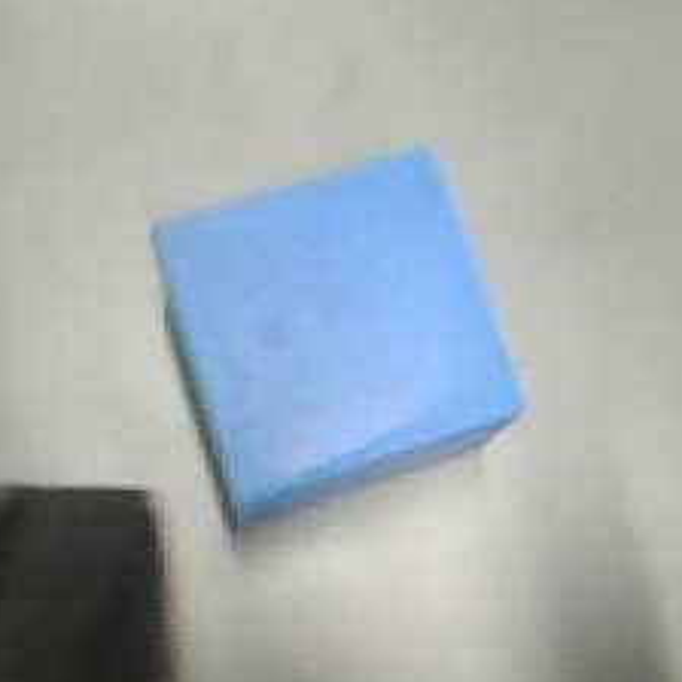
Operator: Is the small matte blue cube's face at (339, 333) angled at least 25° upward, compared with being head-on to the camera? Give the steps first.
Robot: Normal (right, down, forward): [0.06, -0.28, -0.96]
Result: No
